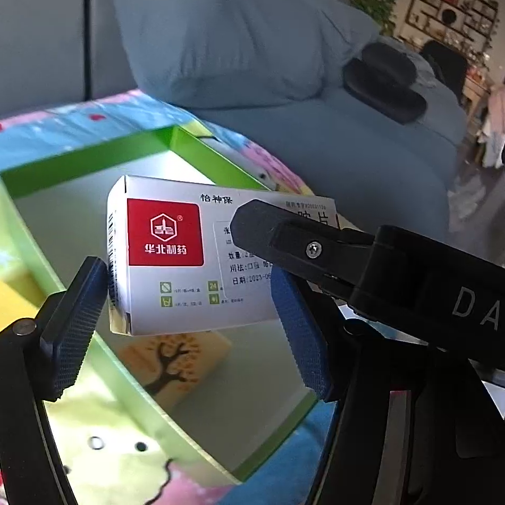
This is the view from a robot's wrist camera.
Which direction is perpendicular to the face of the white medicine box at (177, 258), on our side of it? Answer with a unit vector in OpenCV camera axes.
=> (0.53, -0.10, -0.84)
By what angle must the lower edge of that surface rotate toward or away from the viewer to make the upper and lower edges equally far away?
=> Turn it 4° away from the viewer.
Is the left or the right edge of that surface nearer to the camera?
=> The left edge.
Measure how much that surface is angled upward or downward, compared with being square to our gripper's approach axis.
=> 34° upward.
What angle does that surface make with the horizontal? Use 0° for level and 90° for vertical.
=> 37°.
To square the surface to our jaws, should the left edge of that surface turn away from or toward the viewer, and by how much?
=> Turn it 21° away from the viewer.
